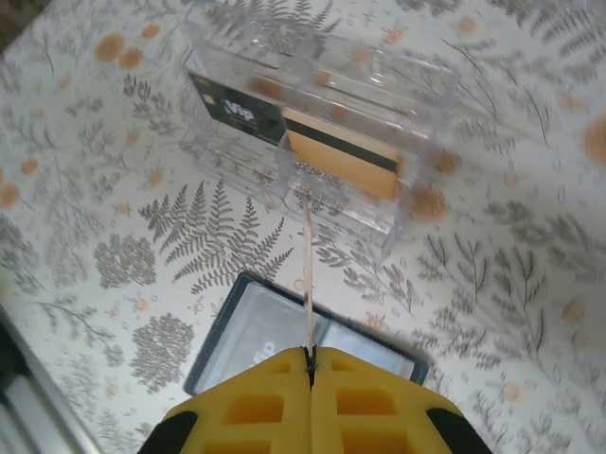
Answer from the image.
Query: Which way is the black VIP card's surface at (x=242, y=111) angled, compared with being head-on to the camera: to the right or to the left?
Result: left
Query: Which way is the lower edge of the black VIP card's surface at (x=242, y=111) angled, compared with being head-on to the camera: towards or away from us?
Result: away
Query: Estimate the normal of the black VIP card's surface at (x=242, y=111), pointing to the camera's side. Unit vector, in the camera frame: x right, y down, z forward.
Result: (-0.53, 0.80, -0.30)
